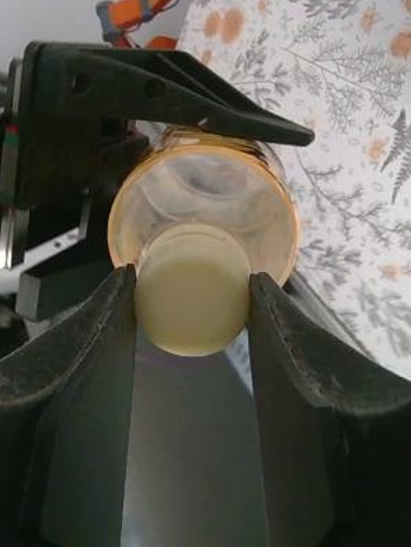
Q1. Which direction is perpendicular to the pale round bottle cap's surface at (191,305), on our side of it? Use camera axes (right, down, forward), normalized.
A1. [0.05, 0.38, -0.92]

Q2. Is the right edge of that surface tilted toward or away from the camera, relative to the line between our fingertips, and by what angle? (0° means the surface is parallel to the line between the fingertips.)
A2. Away from the camera by 3 degrees

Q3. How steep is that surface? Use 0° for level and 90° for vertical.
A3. 62 degrees

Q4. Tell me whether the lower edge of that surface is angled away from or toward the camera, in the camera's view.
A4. Away from the camera

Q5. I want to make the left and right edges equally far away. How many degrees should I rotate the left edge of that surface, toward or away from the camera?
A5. Turn it away from the camera by 2 degrees

